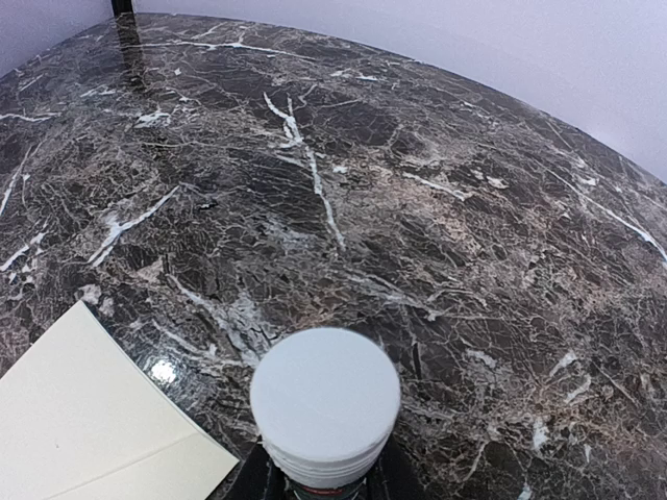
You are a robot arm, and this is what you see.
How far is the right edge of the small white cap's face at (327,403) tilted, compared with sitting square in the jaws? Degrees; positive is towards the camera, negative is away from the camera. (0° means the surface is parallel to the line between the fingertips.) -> -3
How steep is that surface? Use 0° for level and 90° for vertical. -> 3 deg
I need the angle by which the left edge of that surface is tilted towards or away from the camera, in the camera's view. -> 3 deg towards the camera
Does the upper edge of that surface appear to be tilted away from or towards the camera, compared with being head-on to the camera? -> away from the camera
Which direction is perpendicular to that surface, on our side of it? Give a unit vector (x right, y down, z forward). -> [0.06, -0.58, -0.82]
